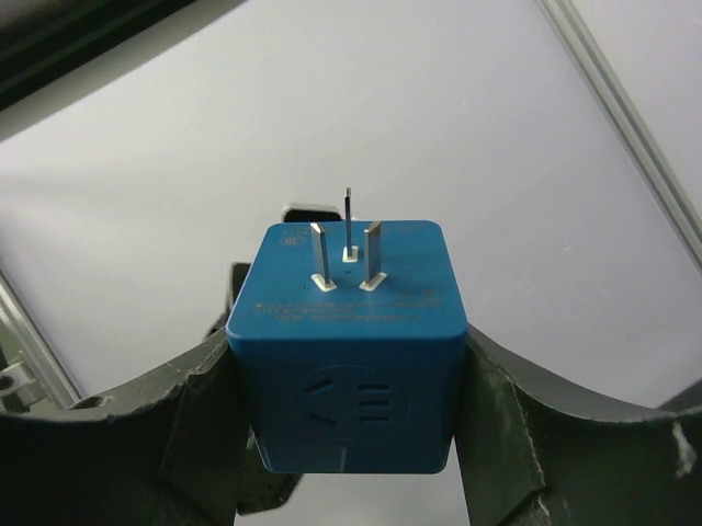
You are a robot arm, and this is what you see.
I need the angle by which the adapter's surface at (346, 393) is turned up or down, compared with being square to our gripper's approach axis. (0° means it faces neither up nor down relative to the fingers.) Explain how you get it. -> Normal (right, down, forward): (-0.05, 0.56, -0.83)
Fingers: (0.00, -0.76, 0.65)
Result: 15° up.
